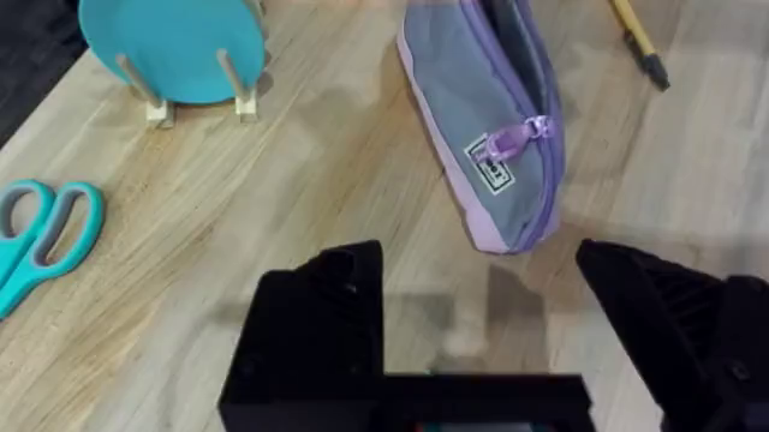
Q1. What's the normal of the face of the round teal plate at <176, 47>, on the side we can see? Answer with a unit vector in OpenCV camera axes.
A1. [0.13, 0.88, -0.46]

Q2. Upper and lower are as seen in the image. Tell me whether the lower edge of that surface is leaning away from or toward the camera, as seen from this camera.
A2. away

